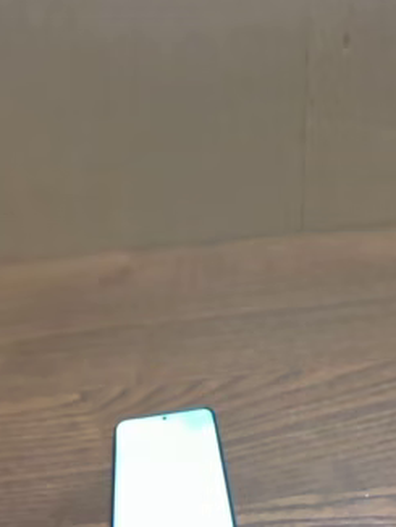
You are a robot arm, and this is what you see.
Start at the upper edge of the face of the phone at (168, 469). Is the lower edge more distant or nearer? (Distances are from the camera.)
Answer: Nearer.
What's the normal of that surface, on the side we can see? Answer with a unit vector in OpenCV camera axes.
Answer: (-0.09, -0.87, -0.48)
